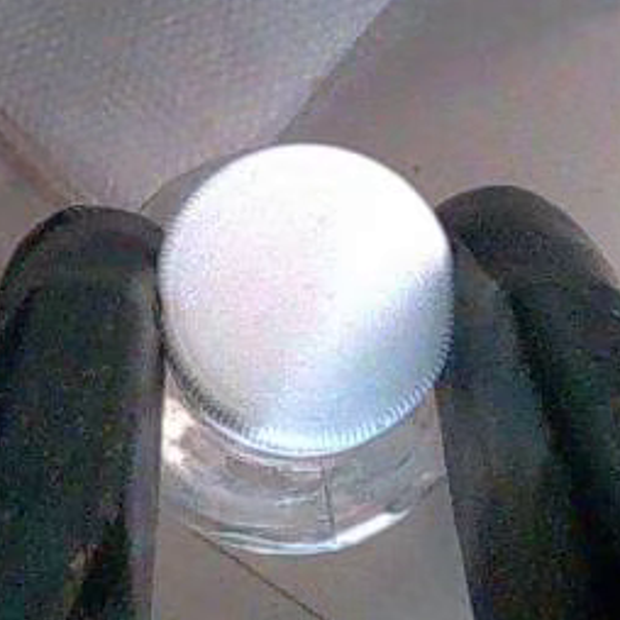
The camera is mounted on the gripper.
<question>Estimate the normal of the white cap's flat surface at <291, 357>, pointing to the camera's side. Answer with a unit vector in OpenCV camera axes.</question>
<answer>[-0.03, 0.08, -1.00]</answer>
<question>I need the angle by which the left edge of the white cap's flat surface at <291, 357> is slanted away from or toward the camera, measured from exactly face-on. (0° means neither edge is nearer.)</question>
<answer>away from the camera by 3 degrees</answer>
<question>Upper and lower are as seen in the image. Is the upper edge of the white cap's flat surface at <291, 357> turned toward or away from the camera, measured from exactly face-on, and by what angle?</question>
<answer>toward the camera by 7 degrees</answer>
